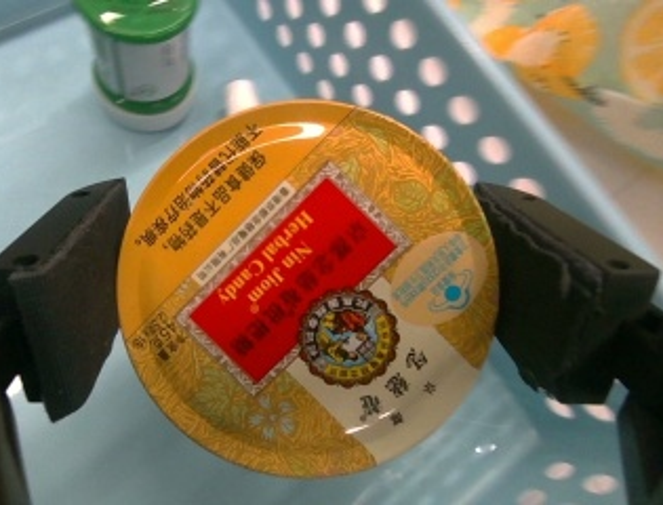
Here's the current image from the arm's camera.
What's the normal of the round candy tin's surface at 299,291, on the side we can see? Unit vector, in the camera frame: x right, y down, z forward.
(0.12, 0.04, -0.99)
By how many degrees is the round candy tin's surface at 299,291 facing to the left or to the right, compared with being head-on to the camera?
right by 3 deg
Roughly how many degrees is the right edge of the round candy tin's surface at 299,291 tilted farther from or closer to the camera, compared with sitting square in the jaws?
closer by 1 deg
